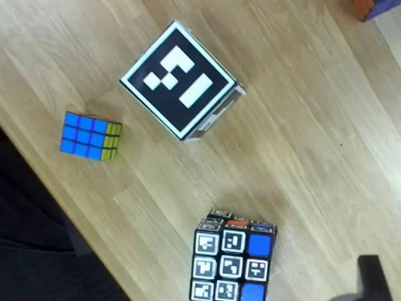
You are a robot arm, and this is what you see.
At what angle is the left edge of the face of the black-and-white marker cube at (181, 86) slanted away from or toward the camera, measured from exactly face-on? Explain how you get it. Normal (right, down, forward): [-0.17, 0.05, -0.98]
Result: 12° away from the camera.
